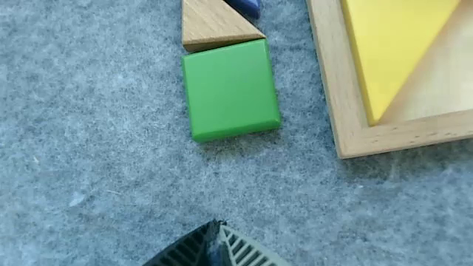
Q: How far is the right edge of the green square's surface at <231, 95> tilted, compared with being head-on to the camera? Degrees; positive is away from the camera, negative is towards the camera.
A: -9
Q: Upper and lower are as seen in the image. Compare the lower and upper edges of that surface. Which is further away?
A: Upper
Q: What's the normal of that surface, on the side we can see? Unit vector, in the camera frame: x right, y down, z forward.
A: x=-0.13, y=-0.23, z=-0.96
